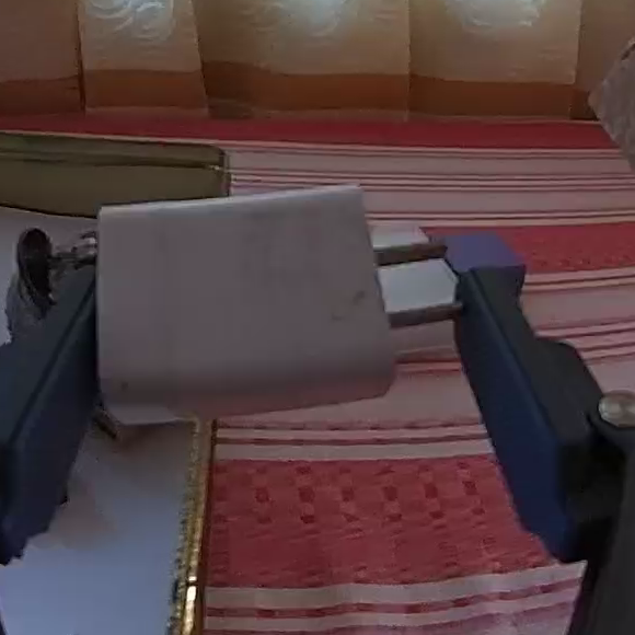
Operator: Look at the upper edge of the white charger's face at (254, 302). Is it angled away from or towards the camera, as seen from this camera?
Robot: away
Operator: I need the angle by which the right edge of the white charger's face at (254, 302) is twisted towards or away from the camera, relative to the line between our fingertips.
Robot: 0°
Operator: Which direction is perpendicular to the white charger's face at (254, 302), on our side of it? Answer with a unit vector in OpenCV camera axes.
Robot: [0.05, -0.32, -0.95]
